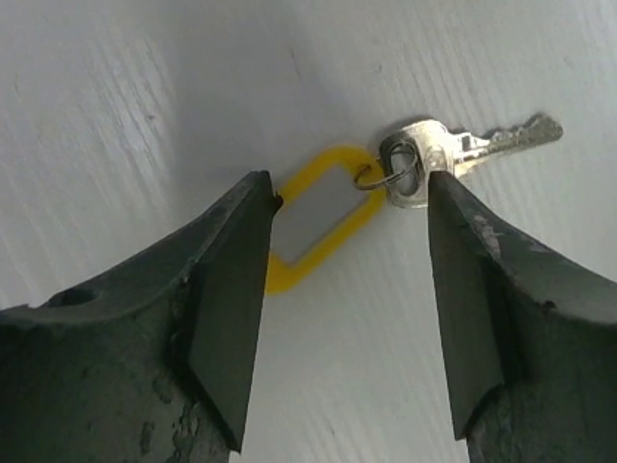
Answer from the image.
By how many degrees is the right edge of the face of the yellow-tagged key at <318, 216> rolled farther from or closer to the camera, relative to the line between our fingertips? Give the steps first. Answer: Normal (right, down, forward): (0.09, 0.40, -0.91)
Line between the fingertips: (1.00, 0.00, -0.08)
Result: Farther from the camera by 9 degrees
